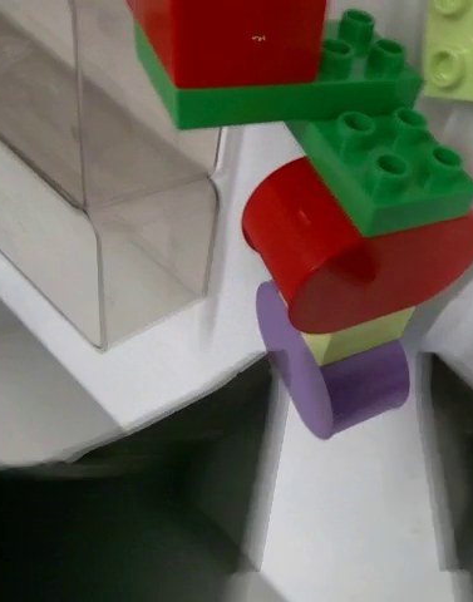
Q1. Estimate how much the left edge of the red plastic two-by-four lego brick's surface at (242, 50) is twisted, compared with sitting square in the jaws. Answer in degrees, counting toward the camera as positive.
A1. 25

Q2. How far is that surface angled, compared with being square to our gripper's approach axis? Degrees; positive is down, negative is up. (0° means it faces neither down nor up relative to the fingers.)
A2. 1

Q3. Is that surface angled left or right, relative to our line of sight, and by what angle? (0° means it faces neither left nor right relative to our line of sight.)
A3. 15° right

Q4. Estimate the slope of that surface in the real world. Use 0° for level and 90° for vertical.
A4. 63°

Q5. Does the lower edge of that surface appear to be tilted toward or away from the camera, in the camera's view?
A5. away

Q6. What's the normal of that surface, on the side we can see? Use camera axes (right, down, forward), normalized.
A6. x=0.26, y=0.70, z=-0.66

